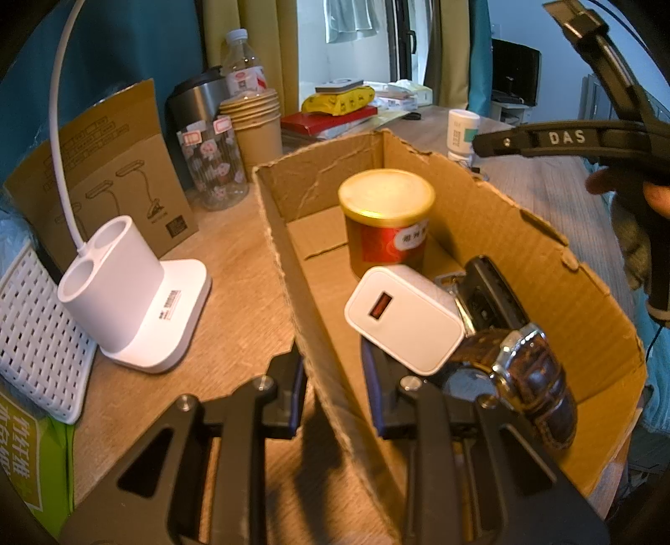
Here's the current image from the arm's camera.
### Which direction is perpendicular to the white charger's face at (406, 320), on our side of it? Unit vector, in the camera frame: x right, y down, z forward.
x=-0.43, y=0.08, z=-0.90

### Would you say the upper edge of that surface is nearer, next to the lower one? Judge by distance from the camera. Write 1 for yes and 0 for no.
1

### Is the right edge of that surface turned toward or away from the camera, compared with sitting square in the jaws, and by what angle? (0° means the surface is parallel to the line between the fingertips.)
toward the camera by 27°

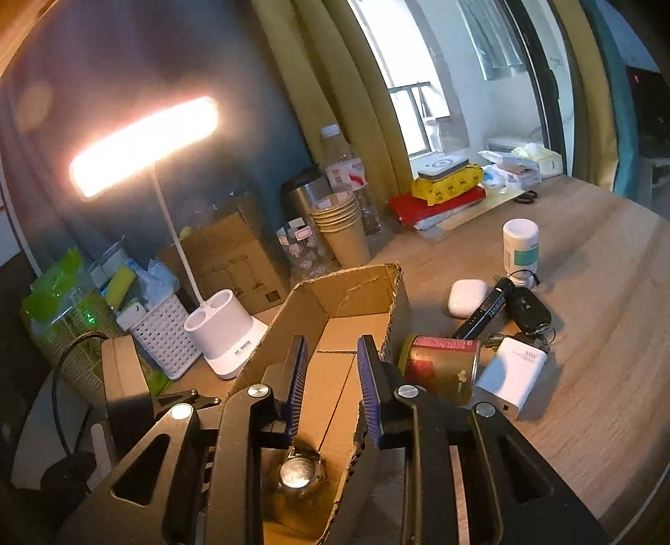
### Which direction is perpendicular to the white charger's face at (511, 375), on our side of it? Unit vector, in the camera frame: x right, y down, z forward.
x=-0.38, y=-0.79, z=-0.49

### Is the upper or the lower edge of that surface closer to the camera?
the lower edge

